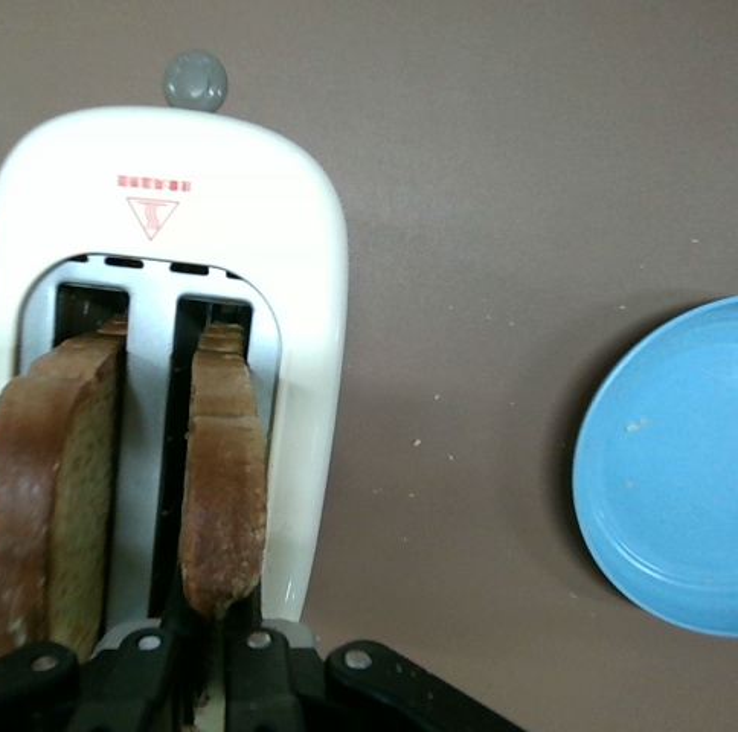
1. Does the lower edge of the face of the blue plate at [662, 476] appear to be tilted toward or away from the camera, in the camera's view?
Away
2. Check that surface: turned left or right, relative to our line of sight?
Right
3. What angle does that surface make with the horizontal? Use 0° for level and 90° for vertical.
2 degrees
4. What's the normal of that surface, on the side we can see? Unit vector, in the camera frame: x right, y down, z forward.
(0.17, 0.13, -0.98)
